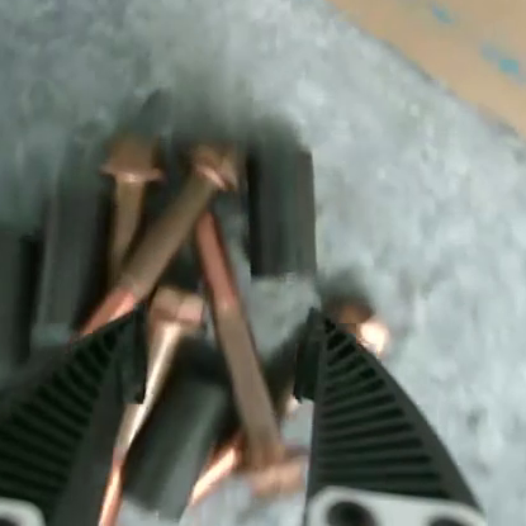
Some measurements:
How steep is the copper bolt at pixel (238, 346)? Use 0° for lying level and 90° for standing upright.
11 degrees

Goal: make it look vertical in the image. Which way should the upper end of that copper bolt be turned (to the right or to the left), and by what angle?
turn it right by 15 degrees

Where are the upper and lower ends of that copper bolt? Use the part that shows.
(202, 214) and (278, 494)

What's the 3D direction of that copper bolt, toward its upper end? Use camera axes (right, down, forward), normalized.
x=-0.28, y=-0.95, z=0.15

